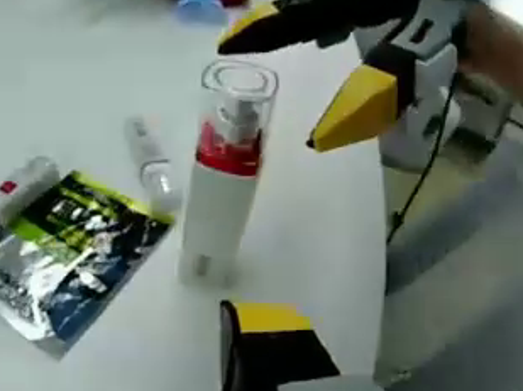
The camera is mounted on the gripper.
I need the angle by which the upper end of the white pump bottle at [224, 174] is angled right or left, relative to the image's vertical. 11° right
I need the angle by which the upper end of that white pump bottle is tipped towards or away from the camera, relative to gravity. 4° away
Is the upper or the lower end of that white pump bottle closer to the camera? upper
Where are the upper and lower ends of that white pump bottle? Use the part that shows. [240, 62] and [198, 285]
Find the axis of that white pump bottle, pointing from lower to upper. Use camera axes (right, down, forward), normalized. x=0.22, y=-0.76, z=-0.62
